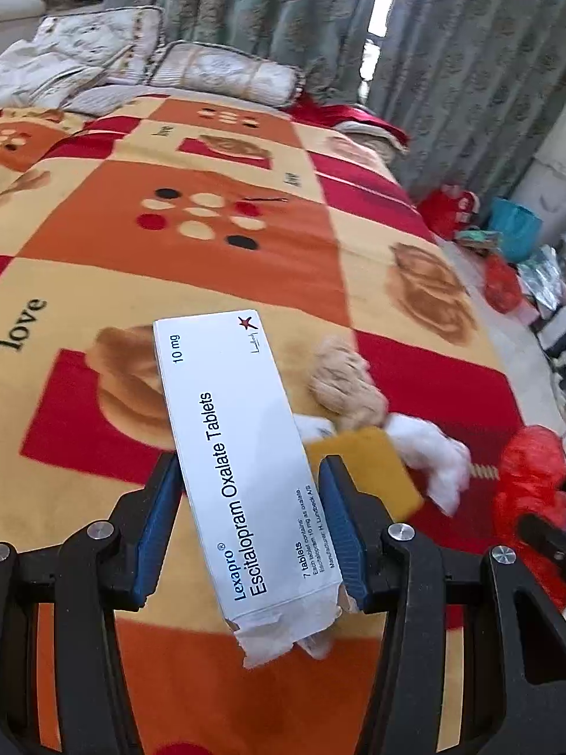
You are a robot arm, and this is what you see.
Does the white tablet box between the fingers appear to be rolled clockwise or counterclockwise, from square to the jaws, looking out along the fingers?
CCW
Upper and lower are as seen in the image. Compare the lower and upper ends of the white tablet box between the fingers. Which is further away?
upper
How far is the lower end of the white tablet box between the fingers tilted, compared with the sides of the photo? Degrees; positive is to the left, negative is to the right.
-15
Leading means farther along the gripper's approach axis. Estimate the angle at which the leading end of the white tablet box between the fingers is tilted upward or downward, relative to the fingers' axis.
up by 49°
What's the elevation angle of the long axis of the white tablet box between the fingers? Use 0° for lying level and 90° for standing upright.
5°
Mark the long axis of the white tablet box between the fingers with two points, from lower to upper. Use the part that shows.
(300, 655) and (205, 308)
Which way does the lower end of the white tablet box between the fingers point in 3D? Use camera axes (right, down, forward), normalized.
x=0.29, y=0.87, z=-0.40
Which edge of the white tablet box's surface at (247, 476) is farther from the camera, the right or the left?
right
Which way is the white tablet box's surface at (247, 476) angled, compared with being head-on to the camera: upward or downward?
up
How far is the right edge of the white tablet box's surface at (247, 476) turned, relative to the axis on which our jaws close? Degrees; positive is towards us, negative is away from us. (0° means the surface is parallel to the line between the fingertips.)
-12
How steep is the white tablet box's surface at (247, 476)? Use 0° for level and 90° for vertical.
6°
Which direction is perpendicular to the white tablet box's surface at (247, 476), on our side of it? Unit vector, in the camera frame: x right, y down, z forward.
x=0.30, y=-0.48, z=-0.82
